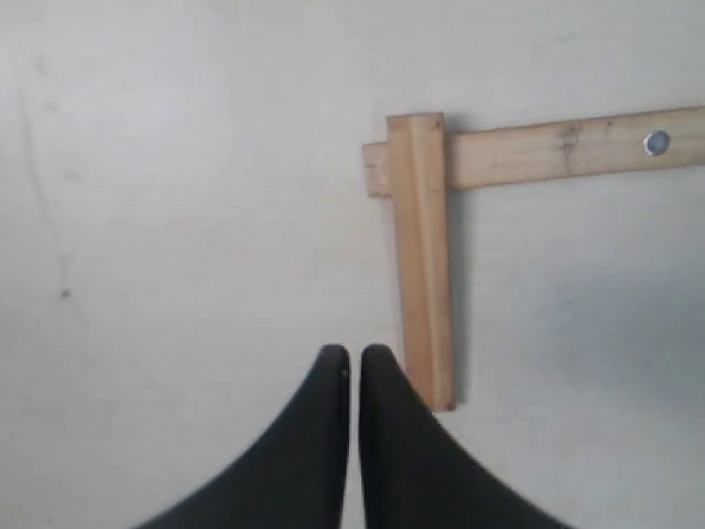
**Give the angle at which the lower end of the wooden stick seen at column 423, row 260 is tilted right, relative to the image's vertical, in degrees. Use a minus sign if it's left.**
4

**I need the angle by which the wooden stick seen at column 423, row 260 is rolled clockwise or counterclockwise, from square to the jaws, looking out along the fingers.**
6 degrees counterclockwise.

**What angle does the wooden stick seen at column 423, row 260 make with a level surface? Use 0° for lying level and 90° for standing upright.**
4 degrees.

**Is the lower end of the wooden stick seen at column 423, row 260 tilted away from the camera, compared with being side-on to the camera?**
Yes.

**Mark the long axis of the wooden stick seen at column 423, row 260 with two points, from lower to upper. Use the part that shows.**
column 433, row 410 and column 413, row 115

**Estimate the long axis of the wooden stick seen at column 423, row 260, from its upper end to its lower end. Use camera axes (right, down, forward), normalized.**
[0.10, 0.94, 0.34]

